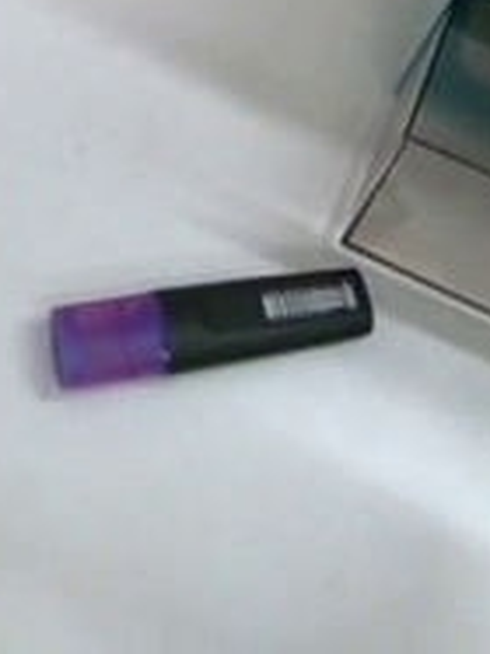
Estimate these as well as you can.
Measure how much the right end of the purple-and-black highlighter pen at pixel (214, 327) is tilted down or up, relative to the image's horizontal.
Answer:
9 degrees up
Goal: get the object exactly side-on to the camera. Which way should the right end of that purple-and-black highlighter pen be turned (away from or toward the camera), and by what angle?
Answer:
Turn it 20 degrees toward the camera
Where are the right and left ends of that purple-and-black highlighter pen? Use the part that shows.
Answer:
(370, 301) and (52, 353)
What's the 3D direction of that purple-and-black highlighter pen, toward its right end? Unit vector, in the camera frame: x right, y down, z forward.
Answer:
x=0.93, y=-0.13, z=0.36
